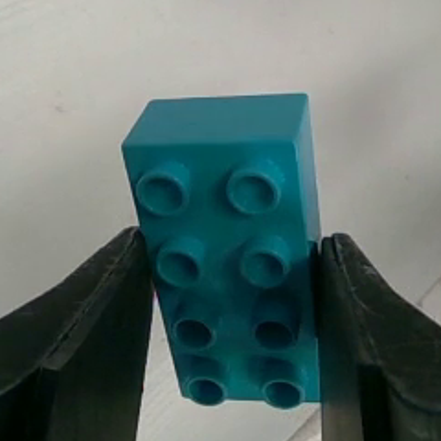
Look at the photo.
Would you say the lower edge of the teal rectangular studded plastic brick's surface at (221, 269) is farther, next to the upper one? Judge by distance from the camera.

Yes.

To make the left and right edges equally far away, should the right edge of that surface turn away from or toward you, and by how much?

Turn it 11 deg away from me.

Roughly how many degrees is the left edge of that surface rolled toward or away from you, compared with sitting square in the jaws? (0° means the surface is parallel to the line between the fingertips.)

6 deg away from me.

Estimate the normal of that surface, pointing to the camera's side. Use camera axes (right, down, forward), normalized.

[-0.15, 0.52, -0.84]

